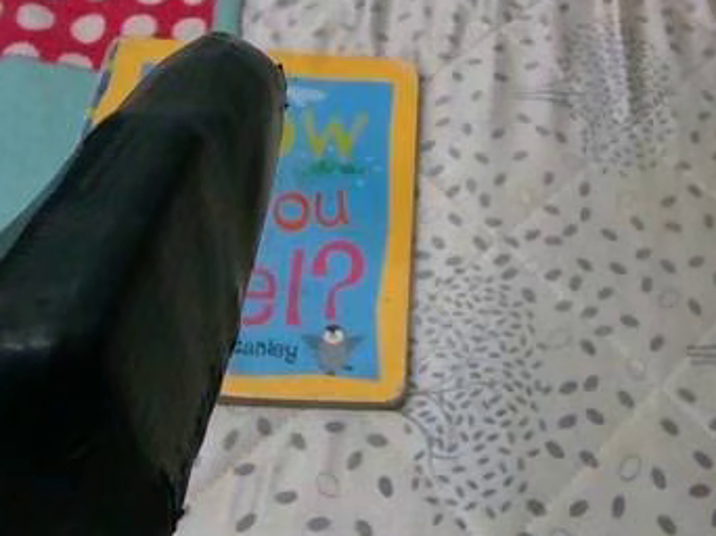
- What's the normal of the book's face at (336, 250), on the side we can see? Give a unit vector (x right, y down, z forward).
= (0.02, -0.42, -0.91)
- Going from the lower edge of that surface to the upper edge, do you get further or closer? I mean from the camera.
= Further
